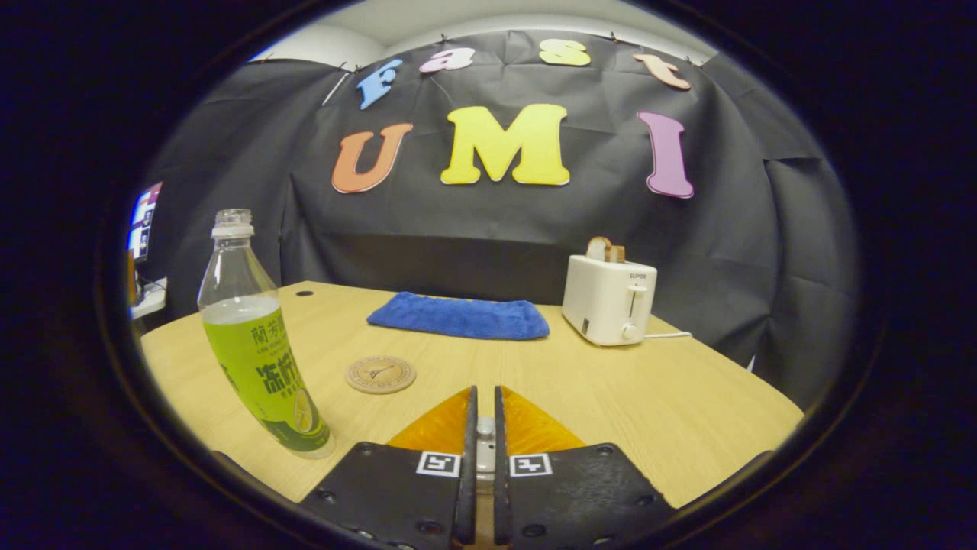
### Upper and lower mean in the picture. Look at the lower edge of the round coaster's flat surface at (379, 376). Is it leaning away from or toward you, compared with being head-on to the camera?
Toward me.

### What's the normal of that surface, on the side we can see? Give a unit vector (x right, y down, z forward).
(0.07, -0.98, -0.17)

